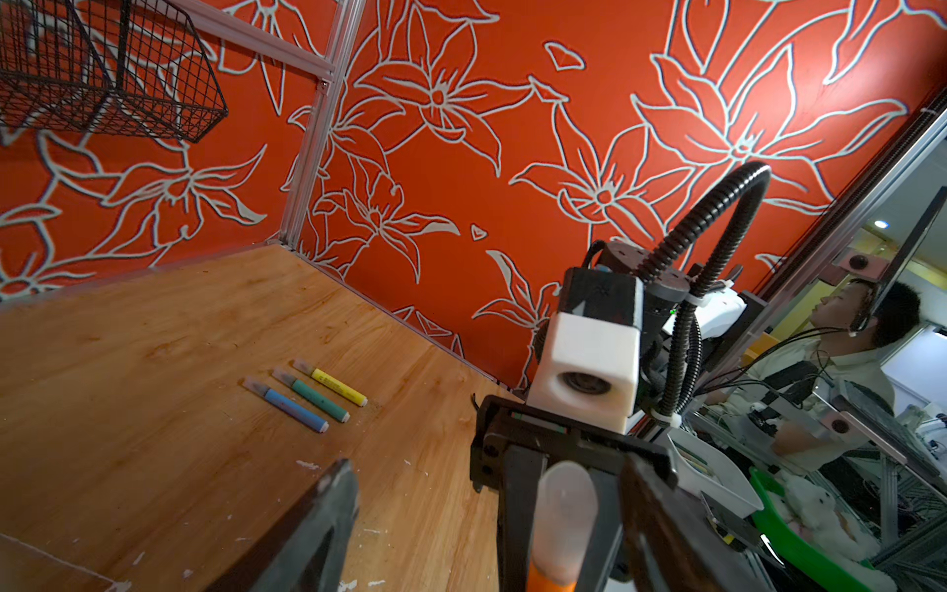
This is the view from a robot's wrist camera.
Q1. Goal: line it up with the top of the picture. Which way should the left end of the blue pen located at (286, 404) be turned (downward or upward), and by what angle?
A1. turn it 32 deg down

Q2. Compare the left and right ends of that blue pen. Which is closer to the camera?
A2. right

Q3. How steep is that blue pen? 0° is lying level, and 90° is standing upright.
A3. 3 deg

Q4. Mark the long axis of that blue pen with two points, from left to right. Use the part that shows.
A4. (243, 378) and (326, 429)

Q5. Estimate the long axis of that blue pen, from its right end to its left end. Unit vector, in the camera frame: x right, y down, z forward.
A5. (-0.88, -0.46, 0.07)

